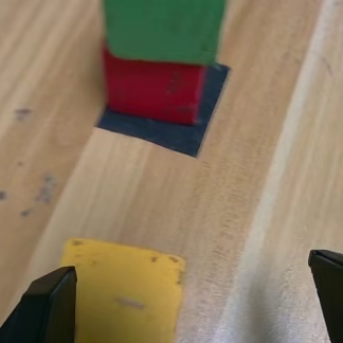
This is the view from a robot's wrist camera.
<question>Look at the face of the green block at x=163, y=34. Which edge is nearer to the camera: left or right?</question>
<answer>Right.</answer>
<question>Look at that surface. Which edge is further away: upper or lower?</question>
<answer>Lower.</answer>
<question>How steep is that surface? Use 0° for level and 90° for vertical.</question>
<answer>85 degrees.</answer>
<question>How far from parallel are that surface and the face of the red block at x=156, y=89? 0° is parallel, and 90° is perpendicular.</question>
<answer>5 degrees.</answer>
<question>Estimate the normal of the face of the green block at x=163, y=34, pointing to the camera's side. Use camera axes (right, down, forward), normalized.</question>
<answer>[-0.11, 0.83, -0.55]</answer>
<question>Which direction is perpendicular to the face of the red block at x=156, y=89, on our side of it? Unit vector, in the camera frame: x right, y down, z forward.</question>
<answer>[-0.19, 0.84, -0.50]</answer>
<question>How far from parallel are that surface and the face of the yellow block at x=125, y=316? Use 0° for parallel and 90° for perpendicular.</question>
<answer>88 degrees.</answer>
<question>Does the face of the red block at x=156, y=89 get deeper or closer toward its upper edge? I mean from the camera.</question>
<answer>Closer.</answer>
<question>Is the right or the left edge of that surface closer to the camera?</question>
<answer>Right.</answer>
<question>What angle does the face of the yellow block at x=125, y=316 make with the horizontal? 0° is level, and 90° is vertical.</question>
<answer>1 degree.</answer>
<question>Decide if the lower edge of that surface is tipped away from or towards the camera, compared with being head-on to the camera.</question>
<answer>Towards.</answer>
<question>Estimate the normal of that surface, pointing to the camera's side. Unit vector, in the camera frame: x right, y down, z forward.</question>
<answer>[0.05, -0.47, -0.88]</answer>
